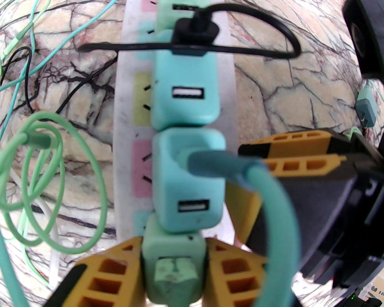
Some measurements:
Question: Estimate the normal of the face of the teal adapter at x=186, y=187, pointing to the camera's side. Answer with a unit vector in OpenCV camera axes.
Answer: x=0.21, y=0.05, z=-0.98

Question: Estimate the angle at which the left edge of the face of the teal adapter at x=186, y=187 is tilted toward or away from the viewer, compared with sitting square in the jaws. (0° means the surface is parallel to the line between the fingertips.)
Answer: toward by 5 degrees

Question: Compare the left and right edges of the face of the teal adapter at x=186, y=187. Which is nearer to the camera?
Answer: left

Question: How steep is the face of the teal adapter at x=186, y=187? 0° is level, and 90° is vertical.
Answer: 2 degrees

